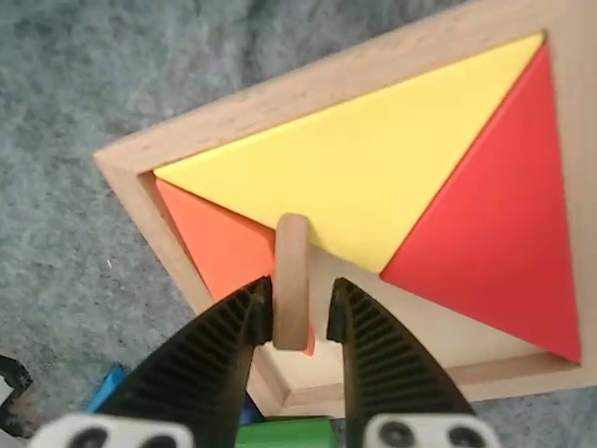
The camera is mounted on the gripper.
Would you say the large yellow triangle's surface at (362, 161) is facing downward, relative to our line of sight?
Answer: yes
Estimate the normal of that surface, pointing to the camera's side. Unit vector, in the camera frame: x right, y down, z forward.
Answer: [-0.10, 0.53, -0.84]
